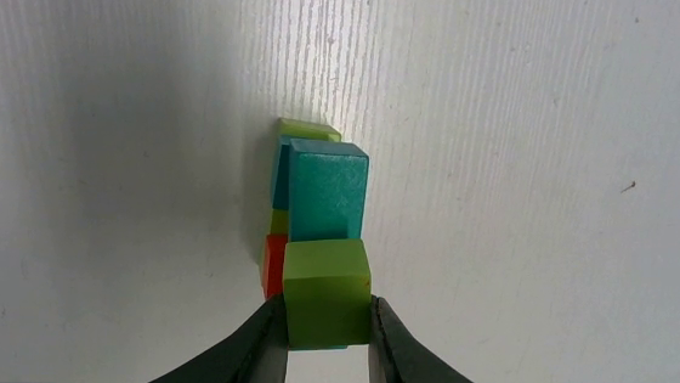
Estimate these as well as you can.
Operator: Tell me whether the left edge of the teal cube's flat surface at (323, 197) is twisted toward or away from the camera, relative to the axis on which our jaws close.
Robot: Toward the camera.
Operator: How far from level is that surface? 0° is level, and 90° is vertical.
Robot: 5 deg.
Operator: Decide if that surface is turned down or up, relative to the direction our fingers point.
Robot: Up.
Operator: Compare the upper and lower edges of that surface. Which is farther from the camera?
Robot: The lower edge.
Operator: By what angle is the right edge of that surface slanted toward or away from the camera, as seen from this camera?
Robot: Away from the camera by 7 deg.
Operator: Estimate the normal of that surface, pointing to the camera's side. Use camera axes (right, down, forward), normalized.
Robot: (0.15, 0.21, -0.97)
